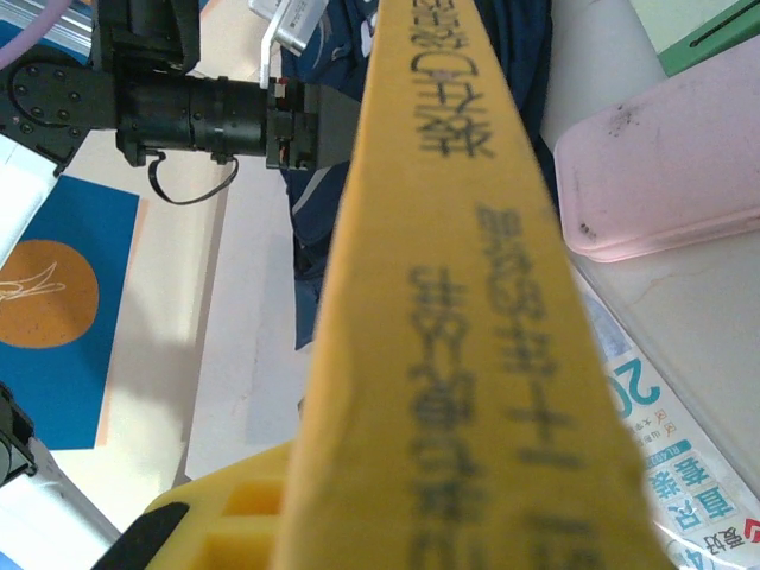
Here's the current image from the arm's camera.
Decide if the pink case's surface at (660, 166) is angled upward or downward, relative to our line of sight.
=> up
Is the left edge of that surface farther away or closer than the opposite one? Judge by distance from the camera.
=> farther away
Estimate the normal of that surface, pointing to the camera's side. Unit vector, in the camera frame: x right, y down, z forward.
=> [-0.76, -0.17, -0.62]
